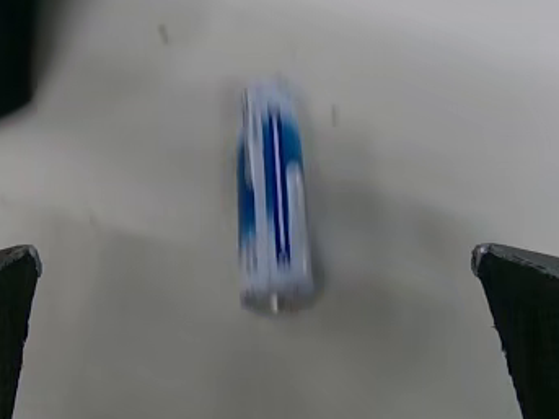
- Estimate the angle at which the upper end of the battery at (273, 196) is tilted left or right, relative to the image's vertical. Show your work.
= Ends: upper (266, 80); lower (279, 312)
Result: 3° left
